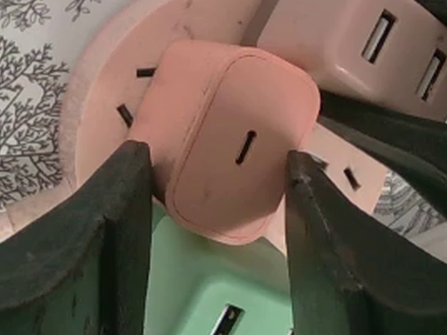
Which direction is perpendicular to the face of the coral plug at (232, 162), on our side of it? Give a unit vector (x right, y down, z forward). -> (0.34, 0.24, -0.91)
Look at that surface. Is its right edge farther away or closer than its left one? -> farther away
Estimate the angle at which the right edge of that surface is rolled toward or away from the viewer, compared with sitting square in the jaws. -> away from the viewer by 20°
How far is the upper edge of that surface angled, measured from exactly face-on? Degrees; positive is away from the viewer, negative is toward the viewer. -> -14
